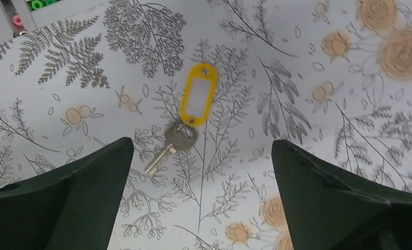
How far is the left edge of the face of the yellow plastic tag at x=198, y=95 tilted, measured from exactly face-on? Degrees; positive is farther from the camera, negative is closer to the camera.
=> 0
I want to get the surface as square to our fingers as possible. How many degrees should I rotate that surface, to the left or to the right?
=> Turn it to the left by 2°.
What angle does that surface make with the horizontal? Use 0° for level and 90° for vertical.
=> 1°.
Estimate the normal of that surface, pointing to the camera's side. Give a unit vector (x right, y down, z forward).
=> [0.02, 0.19, -0.98]
